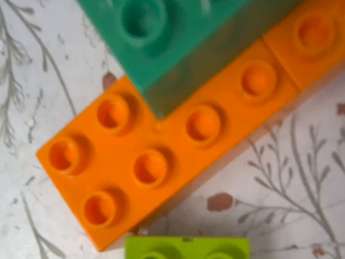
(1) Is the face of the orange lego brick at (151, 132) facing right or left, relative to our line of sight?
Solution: Left.
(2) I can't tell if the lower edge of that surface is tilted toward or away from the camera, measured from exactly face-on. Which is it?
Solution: Toward the camera.
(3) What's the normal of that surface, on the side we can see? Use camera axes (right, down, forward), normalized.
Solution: x=-0.18, y=-0.27, z=-0.95
